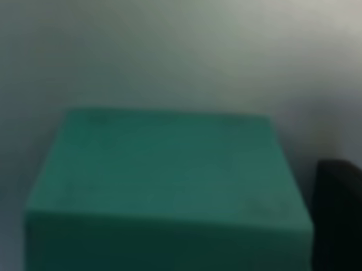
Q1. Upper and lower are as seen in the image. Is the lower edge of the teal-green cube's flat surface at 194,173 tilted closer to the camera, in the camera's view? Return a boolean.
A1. True

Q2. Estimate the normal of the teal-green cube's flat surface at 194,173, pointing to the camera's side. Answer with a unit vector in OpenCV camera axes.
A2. [0.06, -0.86, -0.51]

